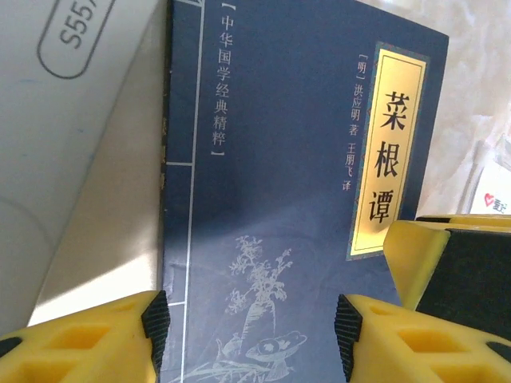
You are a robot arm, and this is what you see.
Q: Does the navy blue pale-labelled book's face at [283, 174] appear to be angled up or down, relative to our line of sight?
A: down
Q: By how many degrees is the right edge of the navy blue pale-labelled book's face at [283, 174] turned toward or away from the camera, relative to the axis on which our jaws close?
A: away by 26°
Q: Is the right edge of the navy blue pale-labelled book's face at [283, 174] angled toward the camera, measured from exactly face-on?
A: no
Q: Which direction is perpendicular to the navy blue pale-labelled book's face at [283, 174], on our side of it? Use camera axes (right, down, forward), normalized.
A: x=0.45, y=0.18, z=-0.87
